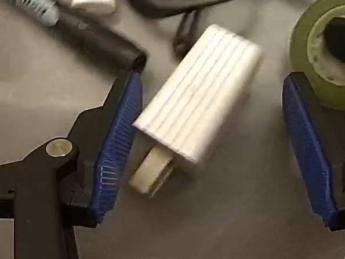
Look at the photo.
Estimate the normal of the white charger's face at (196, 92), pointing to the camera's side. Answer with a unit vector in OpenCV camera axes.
[-0.07, -0.31, -0.95]

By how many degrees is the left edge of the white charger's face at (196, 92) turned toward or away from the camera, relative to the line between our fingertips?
0 degrees.

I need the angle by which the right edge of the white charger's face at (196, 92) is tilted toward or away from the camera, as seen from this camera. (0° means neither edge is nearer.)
Toward by 1 degree.

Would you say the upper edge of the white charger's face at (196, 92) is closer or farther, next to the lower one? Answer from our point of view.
Farther.

